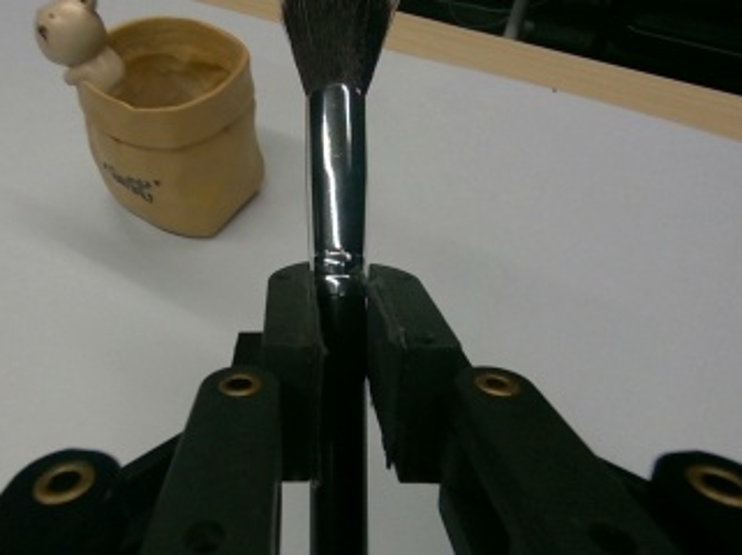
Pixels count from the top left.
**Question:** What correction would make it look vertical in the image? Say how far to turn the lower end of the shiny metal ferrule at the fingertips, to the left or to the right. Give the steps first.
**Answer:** Ends: lower (x=338, y=294); upper (x=337, y=86)
Result: 0 degrees.

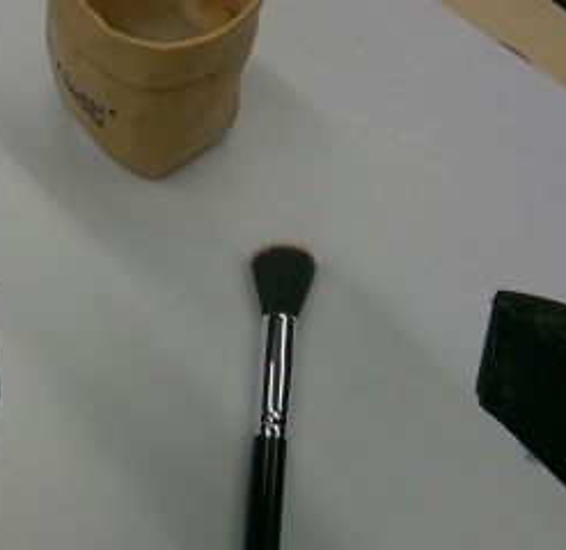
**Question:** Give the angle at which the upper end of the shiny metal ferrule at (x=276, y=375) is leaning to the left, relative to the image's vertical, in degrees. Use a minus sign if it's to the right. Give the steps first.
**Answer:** Ends: upper (x=279, y=315); lower (x=273, y=437)
Result: -3

